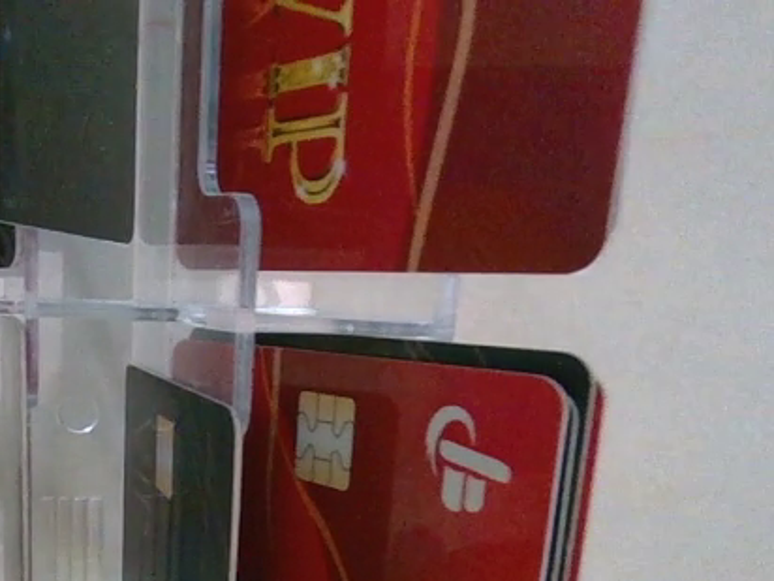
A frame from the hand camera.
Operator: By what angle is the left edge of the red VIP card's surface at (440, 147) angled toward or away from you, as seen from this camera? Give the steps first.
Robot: Normal (right, down, forward): [-0.50, -0.03, -0.87]
Result: Away from me by 27 deg.
